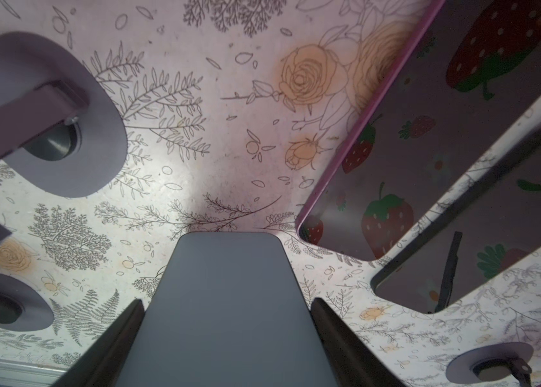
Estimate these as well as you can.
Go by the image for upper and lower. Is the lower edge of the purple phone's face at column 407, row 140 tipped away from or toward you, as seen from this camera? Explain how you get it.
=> Normal (right, down, forward): (0.15, 0.53, -0.83)
Result: away
